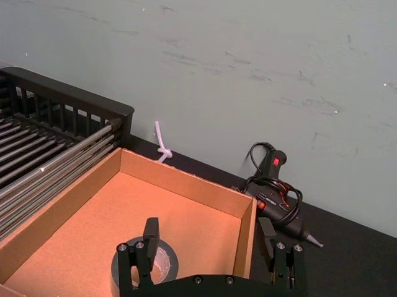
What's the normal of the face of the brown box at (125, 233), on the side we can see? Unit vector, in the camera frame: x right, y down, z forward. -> (0.23, -0.84, -0.50)
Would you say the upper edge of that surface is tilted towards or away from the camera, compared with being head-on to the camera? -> Away.
